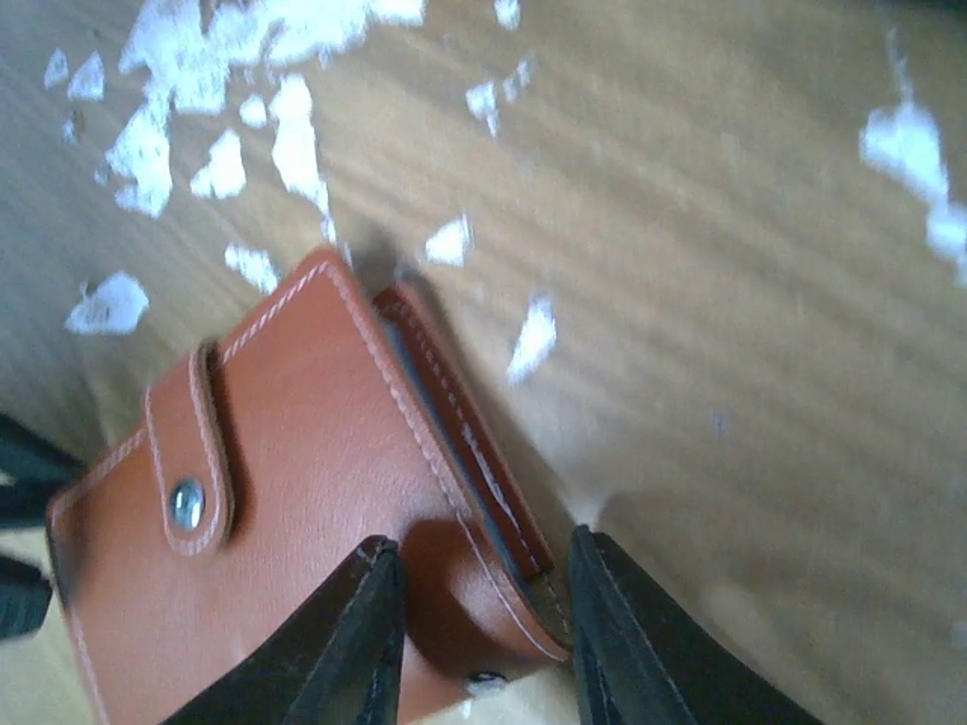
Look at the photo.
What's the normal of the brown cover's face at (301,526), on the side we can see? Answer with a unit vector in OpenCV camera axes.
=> [-0.44, -0.08, -0.89]
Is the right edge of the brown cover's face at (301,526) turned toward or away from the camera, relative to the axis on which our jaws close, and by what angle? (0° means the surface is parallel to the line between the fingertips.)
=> Toward by 26°.
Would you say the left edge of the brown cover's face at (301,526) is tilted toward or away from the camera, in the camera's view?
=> Away.
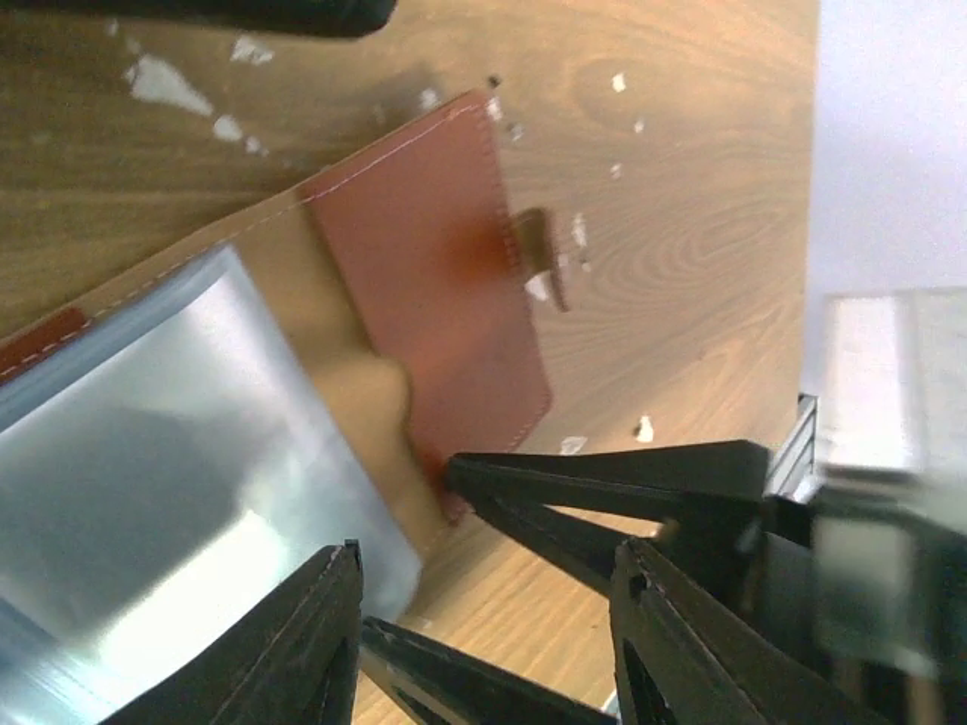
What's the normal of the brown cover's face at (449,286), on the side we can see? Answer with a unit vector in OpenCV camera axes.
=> [0.78, 0.11, -0.62]
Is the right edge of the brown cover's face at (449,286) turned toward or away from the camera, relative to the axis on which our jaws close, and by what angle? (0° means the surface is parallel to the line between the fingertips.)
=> Away by 51°.
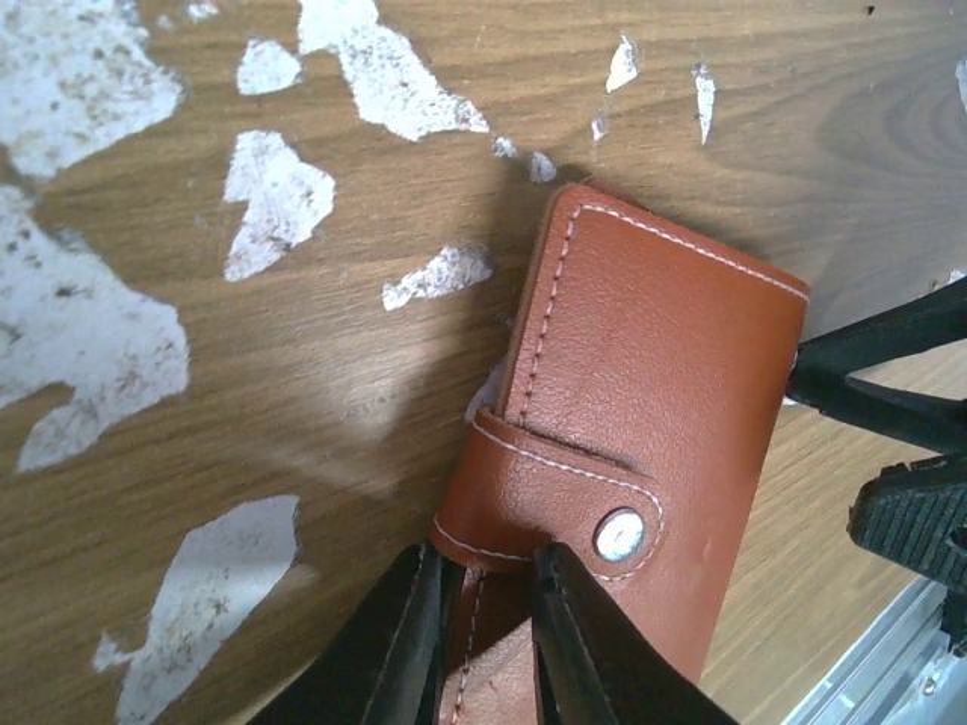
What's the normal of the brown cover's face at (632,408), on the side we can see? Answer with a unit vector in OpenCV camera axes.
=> [0.49, 0.15, -0.86]
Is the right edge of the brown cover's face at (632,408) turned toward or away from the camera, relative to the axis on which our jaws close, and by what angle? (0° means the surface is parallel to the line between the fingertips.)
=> Away by 29°.
